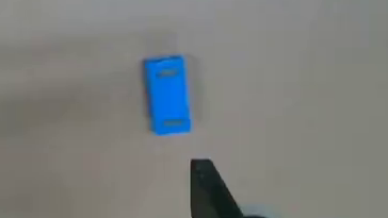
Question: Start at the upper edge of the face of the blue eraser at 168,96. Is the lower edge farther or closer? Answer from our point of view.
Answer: Farther

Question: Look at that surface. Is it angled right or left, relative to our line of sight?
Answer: Right

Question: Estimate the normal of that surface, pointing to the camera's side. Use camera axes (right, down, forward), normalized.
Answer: x=0.24, y=0.27, z=-0.93

